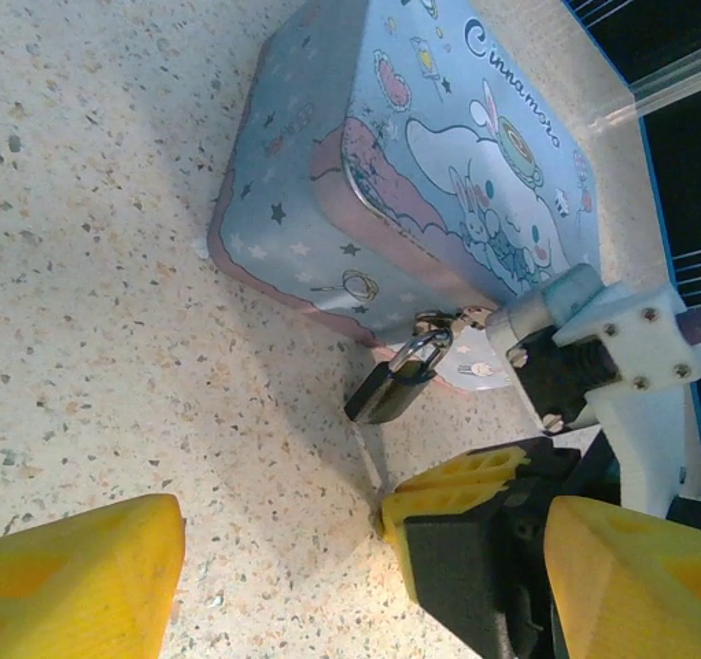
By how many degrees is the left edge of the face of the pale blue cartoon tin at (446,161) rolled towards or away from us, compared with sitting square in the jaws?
towards us by 46 deg

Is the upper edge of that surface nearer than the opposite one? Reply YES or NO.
NO

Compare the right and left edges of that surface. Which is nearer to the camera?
the left edge

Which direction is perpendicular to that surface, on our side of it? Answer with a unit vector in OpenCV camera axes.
[0.70, -0.19, -0.69]

